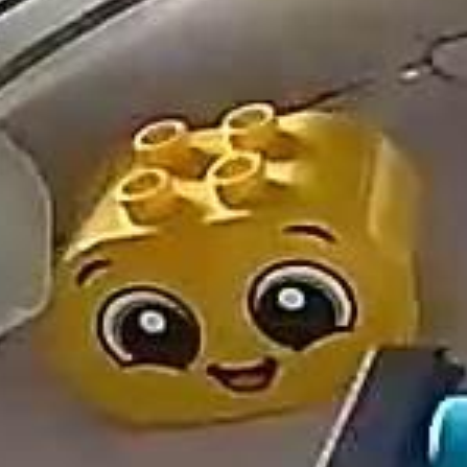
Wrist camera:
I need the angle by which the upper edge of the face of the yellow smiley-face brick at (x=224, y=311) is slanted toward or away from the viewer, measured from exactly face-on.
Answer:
33° toward the viewer.
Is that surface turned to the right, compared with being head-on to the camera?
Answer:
No.
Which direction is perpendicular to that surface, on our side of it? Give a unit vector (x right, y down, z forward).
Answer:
[-0.14, 0.51, -0.85]
